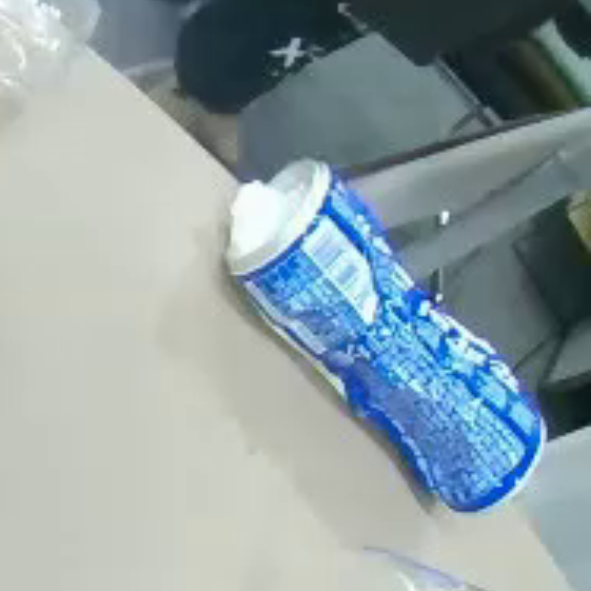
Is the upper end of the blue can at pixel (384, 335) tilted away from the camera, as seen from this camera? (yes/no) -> no
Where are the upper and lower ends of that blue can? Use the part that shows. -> (243, 190) and (514, 490)
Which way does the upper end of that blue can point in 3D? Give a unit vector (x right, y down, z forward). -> x=-0.68, y=-0.65, z=-0.33
